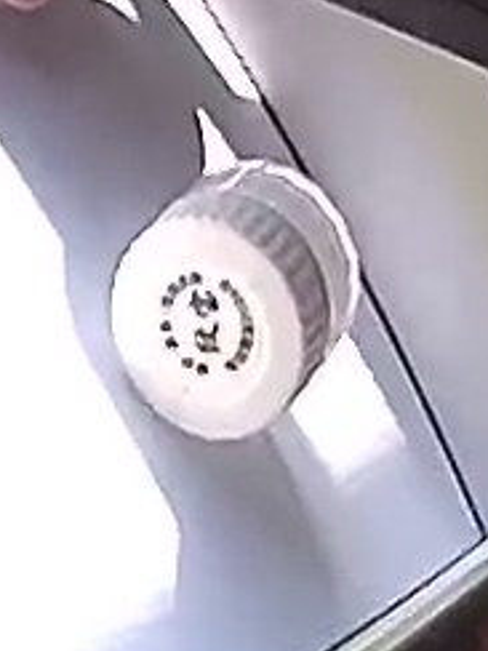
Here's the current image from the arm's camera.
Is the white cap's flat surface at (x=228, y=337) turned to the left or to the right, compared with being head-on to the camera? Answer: Left.
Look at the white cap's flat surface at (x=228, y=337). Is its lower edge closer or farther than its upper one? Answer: Farther.
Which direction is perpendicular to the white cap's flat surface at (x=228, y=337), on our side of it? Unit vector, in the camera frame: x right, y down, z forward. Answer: x=-0.40, y=0.39, z=-0.83
